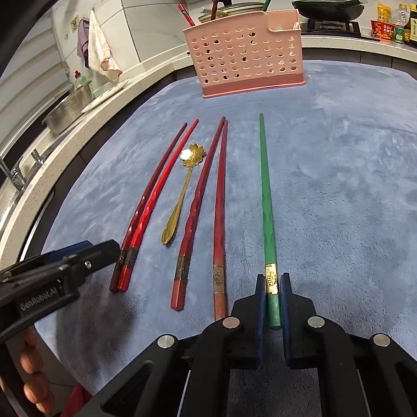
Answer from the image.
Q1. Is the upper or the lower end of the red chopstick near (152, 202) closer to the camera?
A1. Lower

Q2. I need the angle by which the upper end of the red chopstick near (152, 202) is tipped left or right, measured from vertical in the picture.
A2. 24° right

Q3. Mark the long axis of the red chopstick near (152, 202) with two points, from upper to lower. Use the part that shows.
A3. (198, 119) and (121, 291)

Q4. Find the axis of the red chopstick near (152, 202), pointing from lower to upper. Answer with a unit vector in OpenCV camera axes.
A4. (0.22, -0.79, 0.56)

